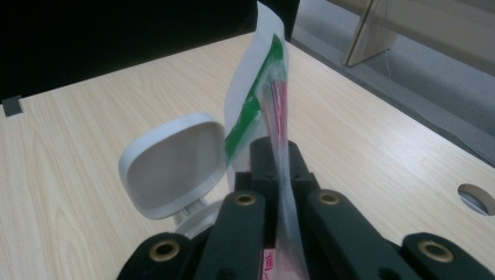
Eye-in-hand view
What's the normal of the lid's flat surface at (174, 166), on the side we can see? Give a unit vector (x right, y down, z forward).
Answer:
(0.67, 0.57, -0.48)
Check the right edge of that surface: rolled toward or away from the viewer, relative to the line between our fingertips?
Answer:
Away from the viewer
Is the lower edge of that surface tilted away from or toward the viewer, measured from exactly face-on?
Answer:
Away from the viewer
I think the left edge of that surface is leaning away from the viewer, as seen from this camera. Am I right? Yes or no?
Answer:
No
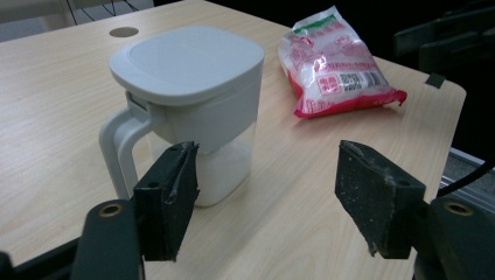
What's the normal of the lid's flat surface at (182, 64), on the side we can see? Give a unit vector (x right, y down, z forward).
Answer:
(0.08, -0.72, -0.69)
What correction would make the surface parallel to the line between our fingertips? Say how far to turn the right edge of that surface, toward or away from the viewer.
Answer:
Turn it toward the viewer by 5°
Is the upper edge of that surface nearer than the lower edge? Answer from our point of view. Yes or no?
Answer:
No
